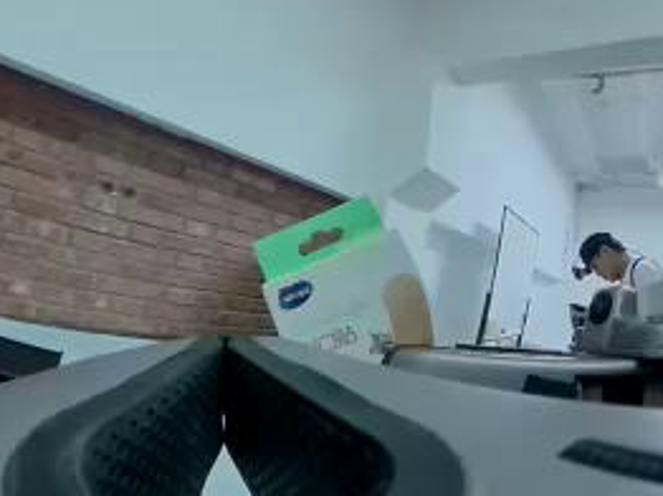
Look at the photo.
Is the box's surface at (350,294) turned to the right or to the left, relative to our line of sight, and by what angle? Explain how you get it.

Normal (right, down, forward): x=0.06, y=-0.17, z=-0.98
Result: 6 degrees to the right

